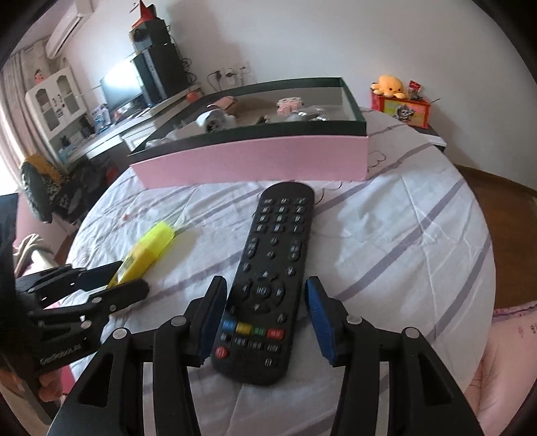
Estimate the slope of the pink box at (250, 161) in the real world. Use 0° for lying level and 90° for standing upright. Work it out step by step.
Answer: Ends: right (369, 159); left (132, 178)
Axis, left to right (right, down, forward): x=0.95, y=0.03, z=-0.30
Up: x=-0.20, y=-0.68, z=-0.71
Result: 0 degrees
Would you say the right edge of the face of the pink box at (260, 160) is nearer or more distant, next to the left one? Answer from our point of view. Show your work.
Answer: Normal (right, down, forward): x=-0.22, y=0.72, z=-0.66
Result: nearer
